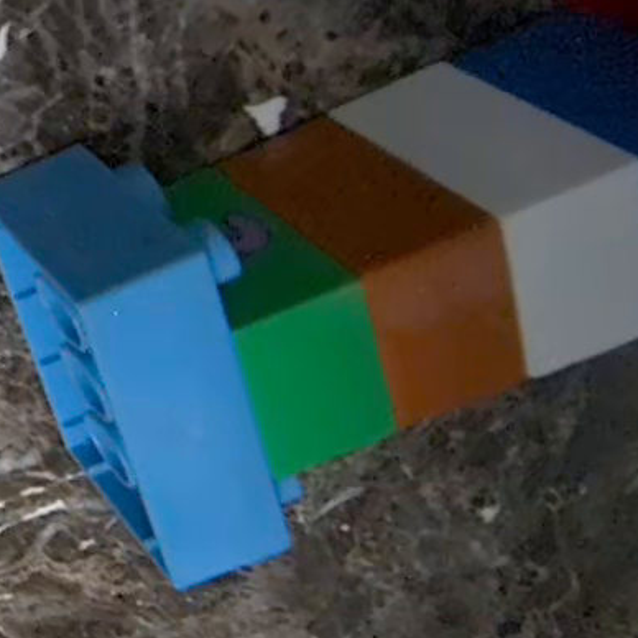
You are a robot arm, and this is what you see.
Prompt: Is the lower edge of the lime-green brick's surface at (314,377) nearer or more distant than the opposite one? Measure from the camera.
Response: more distant

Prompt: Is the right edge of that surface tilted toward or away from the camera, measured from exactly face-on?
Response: away

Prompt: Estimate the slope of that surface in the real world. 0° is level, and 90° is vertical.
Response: 1°

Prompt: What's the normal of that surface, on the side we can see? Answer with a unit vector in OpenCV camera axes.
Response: x=0.56, y=0.56, z=-0.61

